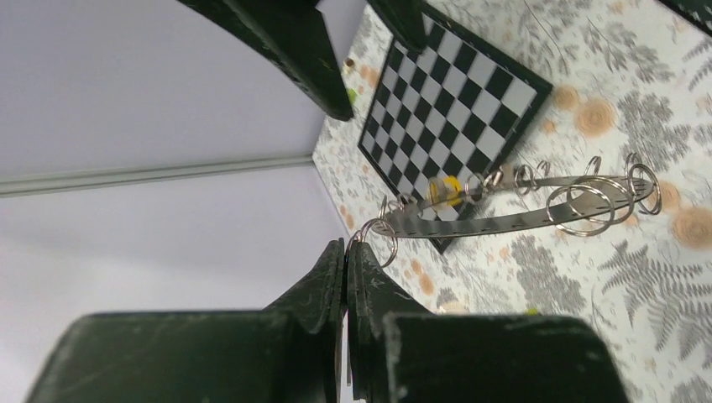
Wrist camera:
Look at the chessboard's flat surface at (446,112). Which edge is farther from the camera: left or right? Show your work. Normal (right, down, forward): (-0.85, 0.15, -0.50)
Result: The left edge
